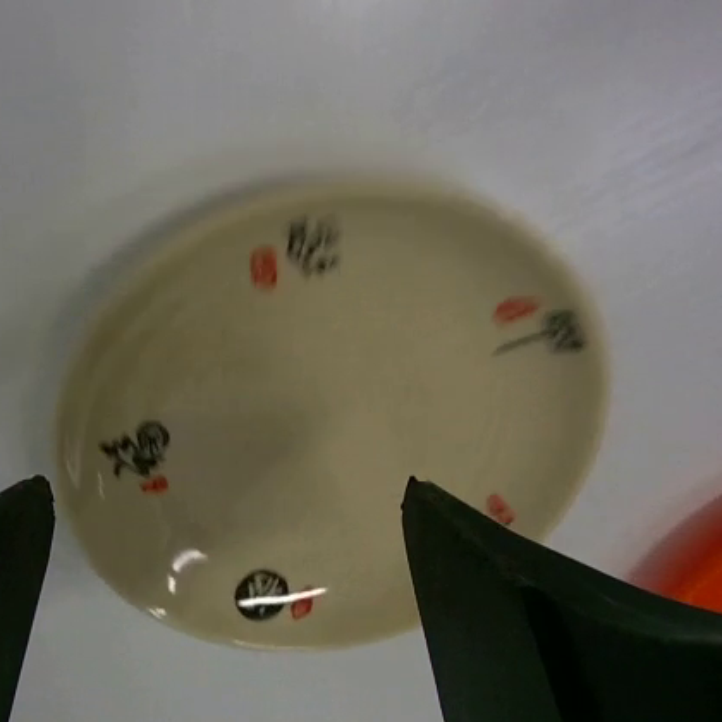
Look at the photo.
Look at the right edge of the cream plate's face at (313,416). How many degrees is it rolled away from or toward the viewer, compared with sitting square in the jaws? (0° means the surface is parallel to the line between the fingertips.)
7 deg away from the viewer.
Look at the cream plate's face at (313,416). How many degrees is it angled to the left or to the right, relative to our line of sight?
13 deg to the right.
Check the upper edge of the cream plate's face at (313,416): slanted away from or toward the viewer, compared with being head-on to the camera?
Toward the viewer.
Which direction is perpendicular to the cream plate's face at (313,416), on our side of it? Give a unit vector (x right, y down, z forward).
(0.25, 0.46, -0.85)
